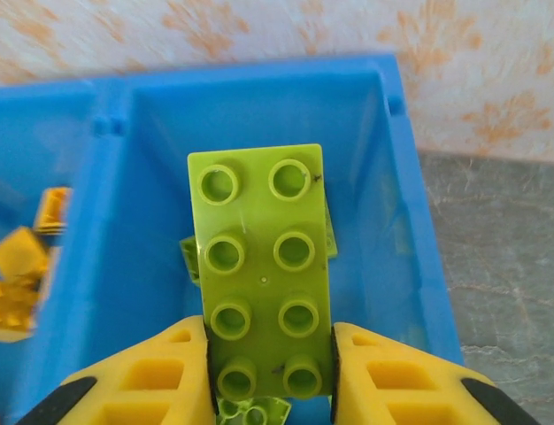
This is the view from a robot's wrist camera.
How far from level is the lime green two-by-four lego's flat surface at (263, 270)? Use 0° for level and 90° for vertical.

30 degrees.

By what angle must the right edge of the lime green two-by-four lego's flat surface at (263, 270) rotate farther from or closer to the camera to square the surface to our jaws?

Turn it farther from the camera by 2 degrees.

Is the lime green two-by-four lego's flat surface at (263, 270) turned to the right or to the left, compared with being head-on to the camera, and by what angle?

Left by 4 degrees.

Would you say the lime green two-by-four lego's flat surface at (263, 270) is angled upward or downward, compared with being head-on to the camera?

Down.

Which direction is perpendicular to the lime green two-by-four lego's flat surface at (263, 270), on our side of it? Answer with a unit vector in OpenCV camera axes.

x=-0.03, y=0.09, z=-1.00

